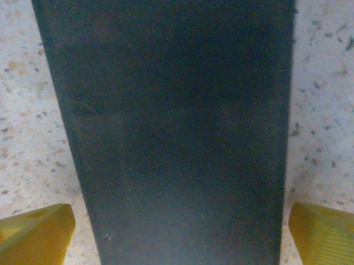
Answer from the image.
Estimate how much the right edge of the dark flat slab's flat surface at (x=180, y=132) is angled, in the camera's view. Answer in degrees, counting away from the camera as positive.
-4
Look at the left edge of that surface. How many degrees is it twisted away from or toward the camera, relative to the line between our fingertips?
4° away from the camera.
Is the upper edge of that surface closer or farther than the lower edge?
Closer.
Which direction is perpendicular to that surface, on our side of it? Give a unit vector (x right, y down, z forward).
x=-0.08, y=0.28, z=-0.96
